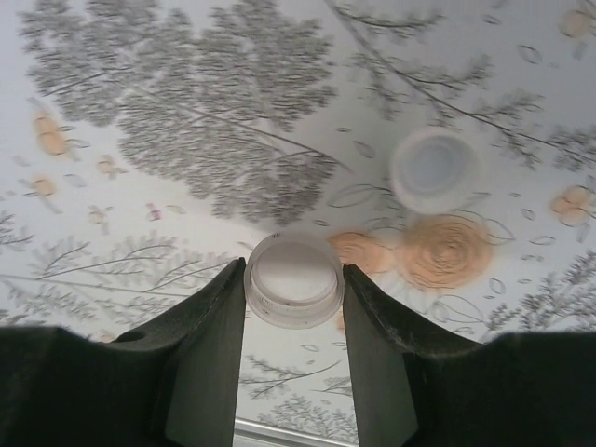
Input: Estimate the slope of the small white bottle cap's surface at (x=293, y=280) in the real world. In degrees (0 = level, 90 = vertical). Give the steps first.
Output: Normal (right, down, forward): [-0.09, 0.43, -0.90]
Up: [-0.13, 0.47, -0.88]
Result: 3 degrees
